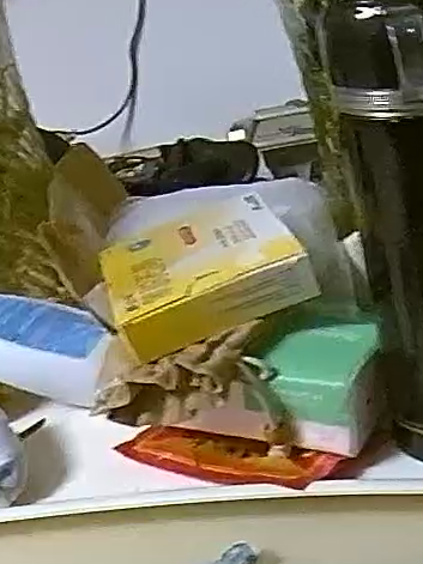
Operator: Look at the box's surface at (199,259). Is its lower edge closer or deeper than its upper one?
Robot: closer
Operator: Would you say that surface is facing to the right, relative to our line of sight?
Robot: no
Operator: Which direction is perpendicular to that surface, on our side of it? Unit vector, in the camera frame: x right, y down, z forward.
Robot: [-0.33, -0.83, -0.44]
